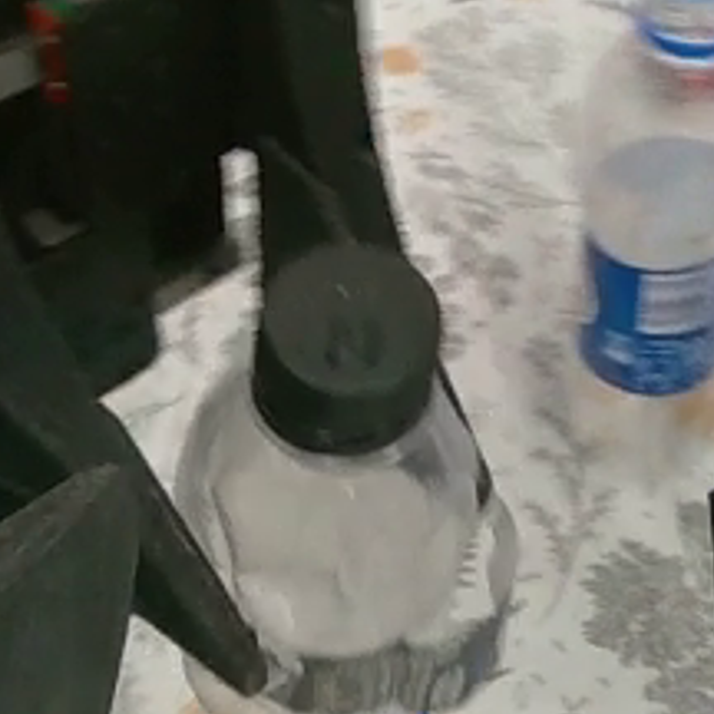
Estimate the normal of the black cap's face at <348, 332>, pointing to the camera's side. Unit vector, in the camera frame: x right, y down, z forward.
[0.01, -0.53, -0.85]
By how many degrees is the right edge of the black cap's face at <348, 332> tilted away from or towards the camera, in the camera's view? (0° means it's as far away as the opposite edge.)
0°
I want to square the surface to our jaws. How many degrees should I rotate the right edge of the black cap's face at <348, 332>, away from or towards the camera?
turn it towards the camera by 4°
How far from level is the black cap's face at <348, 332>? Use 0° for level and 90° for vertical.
7°
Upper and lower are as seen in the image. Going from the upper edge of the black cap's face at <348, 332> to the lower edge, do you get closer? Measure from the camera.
yes
